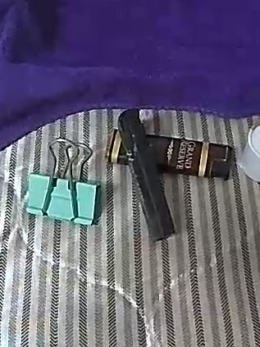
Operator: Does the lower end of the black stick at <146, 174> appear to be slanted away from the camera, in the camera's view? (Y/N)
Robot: N
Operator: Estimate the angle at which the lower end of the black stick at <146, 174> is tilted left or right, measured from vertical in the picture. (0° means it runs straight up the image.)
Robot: 18° right.
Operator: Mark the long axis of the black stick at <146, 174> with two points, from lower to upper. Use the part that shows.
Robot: <166, 238> and <125, 110>
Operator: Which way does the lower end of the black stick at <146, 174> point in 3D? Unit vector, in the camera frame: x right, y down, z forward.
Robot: x=0.28, y=0.94, z=-0.20
